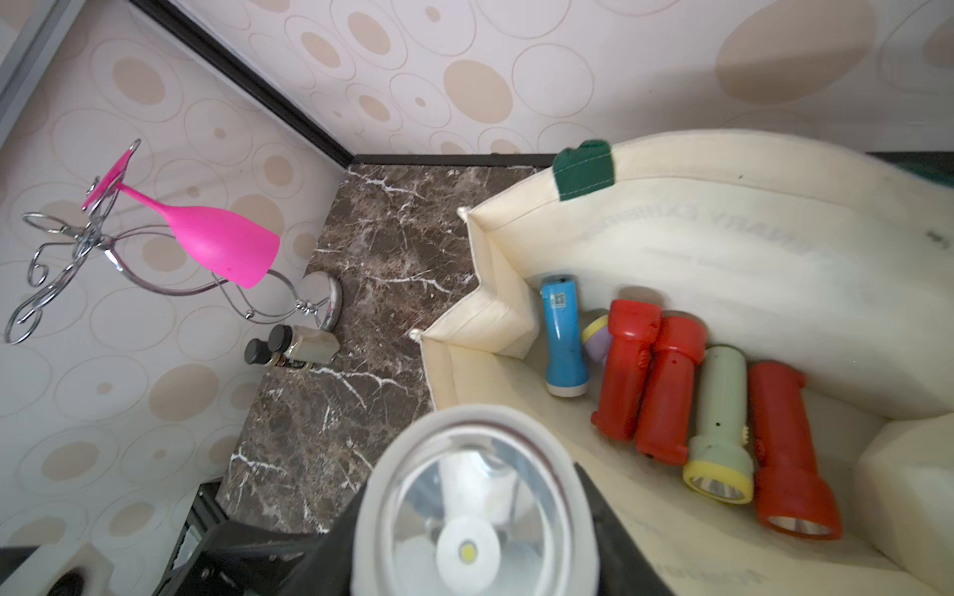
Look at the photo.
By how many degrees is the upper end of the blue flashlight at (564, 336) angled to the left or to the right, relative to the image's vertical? to the left by 5 deg
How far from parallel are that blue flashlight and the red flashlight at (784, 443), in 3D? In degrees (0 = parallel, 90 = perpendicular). 52 deg
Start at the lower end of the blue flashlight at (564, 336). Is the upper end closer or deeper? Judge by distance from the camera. closer
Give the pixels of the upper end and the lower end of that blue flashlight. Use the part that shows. (559, 277) and (570, 397)
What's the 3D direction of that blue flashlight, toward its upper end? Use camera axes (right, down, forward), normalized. x=-0.12, y=-0.99, z=-0.10
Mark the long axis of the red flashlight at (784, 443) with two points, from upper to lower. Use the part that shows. (767, 362) and (803, 537)
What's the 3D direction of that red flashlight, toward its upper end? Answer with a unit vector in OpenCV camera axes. x=0.34, y=-0.72, z=0.60
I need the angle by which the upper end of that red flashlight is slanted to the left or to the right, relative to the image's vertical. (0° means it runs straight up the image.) to the left by 12 deg
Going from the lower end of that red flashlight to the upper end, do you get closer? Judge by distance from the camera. nope
